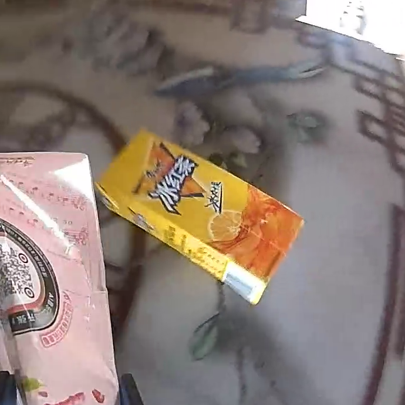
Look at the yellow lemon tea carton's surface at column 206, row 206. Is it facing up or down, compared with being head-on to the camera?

up

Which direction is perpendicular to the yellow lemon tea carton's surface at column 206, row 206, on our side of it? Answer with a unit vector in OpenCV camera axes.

[0.01, -0.51, -0.86]

